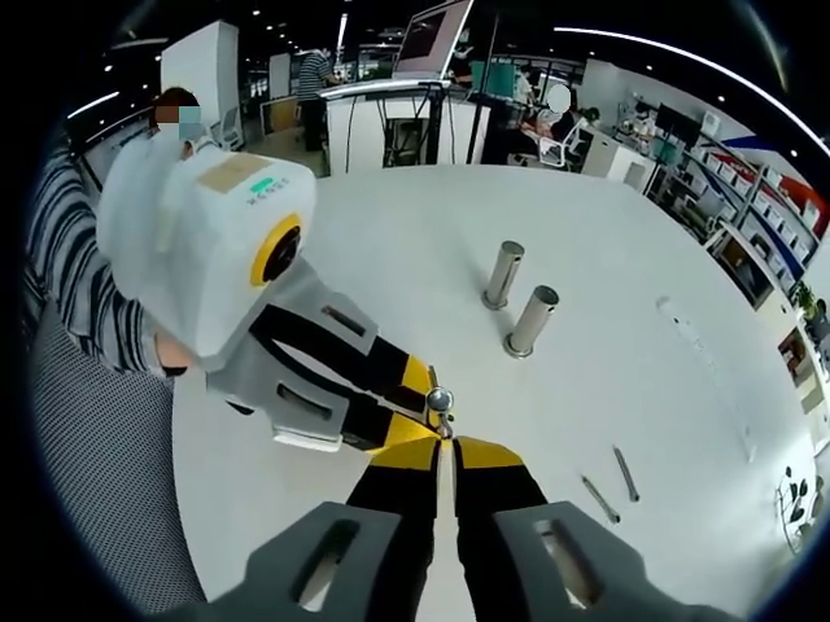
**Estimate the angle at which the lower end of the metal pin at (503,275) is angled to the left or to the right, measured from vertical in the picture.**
left by 20 degrees

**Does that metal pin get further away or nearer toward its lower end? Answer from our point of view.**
further away

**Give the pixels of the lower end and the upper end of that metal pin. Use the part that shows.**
(490,309) and (515,242)

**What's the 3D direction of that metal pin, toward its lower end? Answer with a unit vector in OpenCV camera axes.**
x=-0.06, y=0.67, z=0.74

